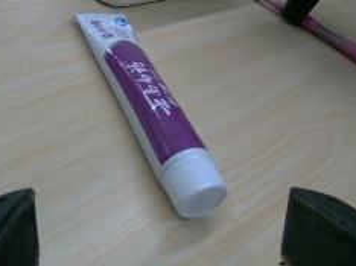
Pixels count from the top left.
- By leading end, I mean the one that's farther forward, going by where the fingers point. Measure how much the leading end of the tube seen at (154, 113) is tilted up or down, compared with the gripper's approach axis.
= 35° up
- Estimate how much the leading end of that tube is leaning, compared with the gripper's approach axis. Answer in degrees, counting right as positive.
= -23
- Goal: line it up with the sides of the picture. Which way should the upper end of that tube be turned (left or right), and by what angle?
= Turn it 29° right
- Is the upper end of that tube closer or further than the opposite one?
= Further
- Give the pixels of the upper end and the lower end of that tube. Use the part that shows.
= (92, 4) and (209, 212)
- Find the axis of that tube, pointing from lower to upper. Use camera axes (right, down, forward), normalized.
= [-0.40, -0.67, 0.63]
